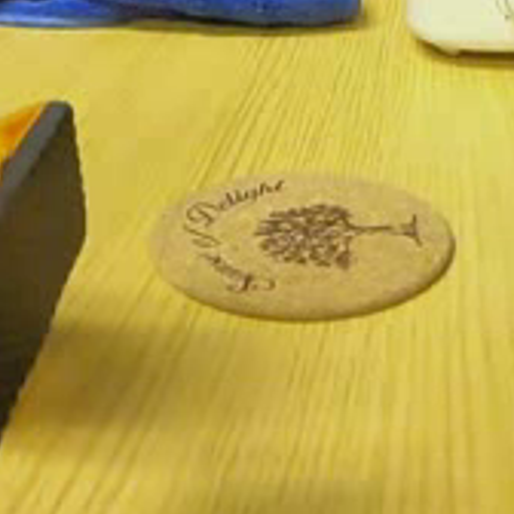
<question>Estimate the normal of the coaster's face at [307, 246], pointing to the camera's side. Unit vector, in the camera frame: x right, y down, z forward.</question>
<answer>[-0.04, -0.78, -0.62]</answer>
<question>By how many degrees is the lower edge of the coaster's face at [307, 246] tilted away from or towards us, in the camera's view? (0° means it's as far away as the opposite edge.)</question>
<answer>52 deg towards.</answer>
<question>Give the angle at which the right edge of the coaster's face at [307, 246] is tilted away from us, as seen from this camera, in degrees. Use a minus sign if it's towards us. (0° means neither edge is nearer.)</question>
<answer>-2</answer>
